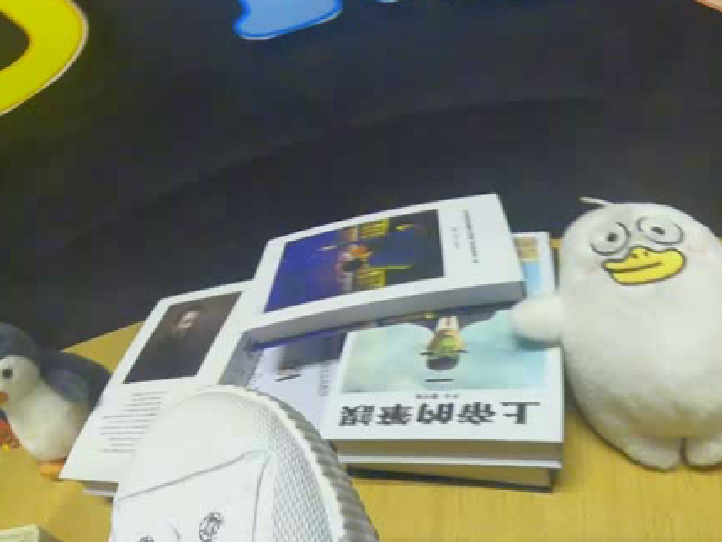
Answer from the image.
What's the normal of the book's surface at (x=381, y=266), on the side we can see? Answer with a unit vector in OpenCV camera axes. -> (-0.35, -0.77, -0.53)
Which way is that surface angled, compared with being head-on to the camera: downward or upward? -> upward
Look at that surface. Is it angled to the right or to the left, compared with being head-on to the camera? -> to the left
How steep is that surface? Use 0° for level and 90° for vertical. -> 2°
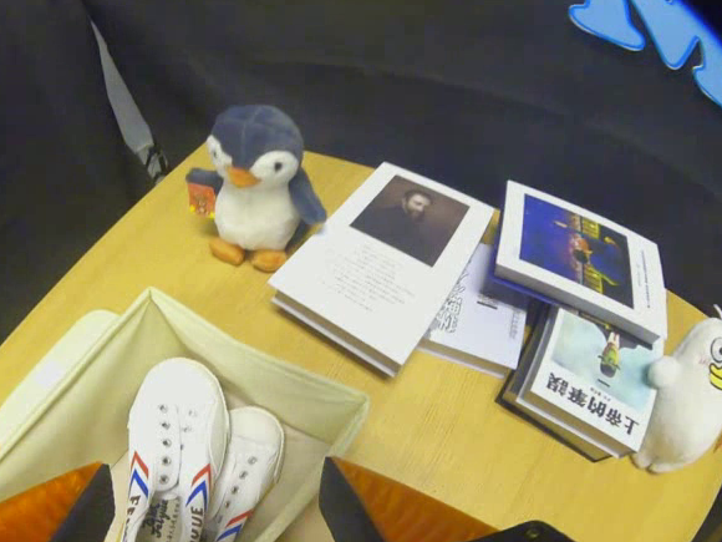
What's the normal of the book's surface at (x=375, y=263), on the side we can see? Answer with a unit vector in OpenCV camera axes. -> (0.06, -0.62, -0.78)
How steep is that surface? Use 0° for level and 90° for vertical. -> 1°
